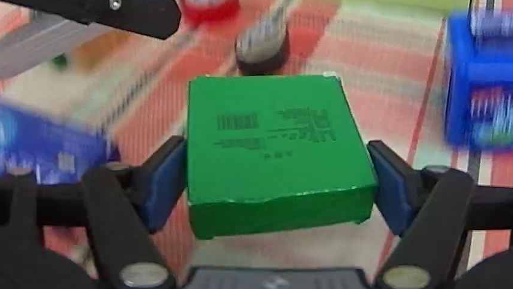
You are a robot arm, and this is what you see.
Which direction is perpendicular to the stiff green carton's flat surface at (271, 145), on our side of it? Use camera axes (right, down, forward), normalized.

x=0.01, y=-0.69, z=-0.73

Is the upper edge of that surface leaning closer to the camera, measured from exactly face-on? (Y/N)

N

